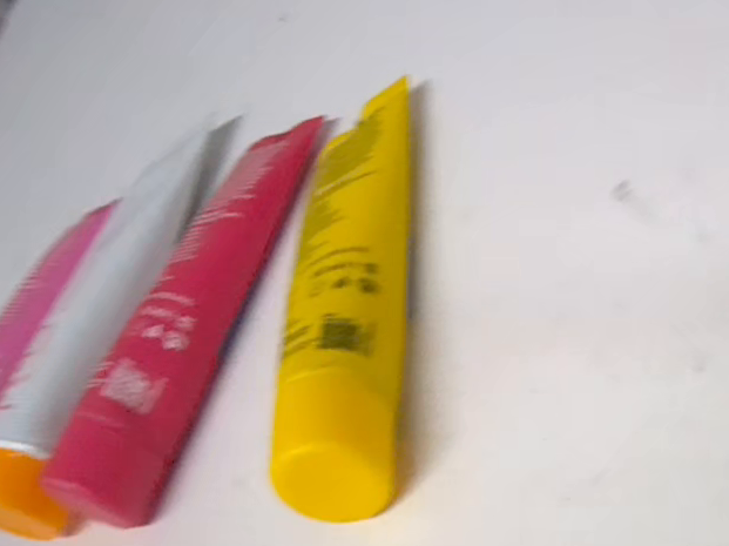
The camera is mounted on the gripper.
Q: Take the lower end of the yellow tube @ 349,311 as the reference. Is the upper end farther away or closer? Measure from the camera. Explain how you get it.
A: Ends: upper 372,69; lower 330,521
Axis, lower to upper (right, down, forward): (0.10, -0.64, 0.76)
Result: farther away
